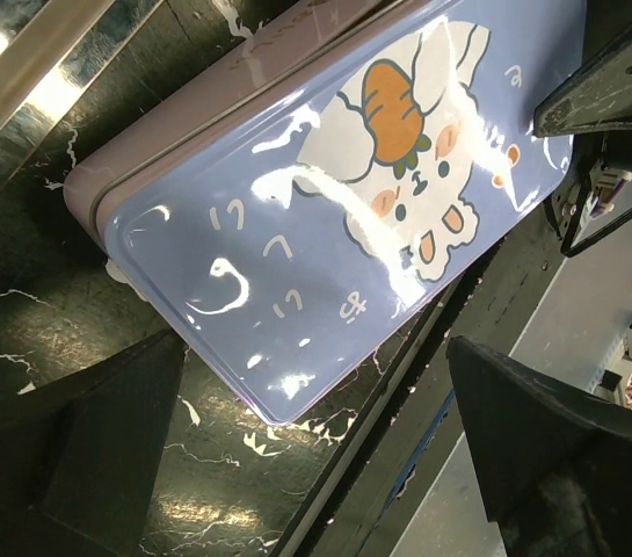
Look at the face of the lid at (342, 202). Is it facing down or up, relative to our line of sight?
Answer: down
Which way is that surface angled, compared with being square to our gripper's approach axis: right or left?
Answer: right
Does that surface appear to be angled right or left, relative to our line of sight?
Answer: right
